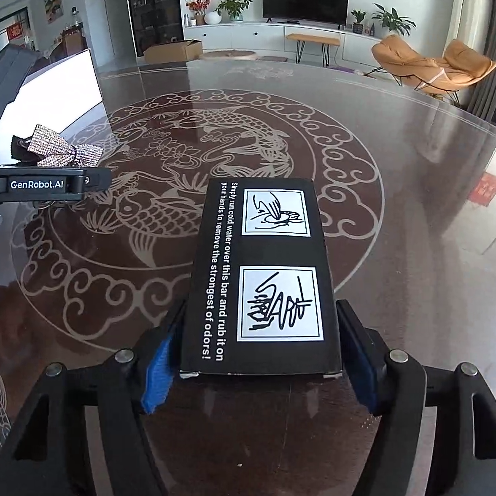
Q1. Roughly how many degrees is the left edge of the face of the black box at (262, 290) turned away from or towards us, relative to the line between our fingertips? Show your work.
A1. Normal (right, down, forward): x=-0.02, y=-0.60, z=-0.80
Line between the fingertips: x=1.00, y=0.00, z=-0.03
Result: 0°

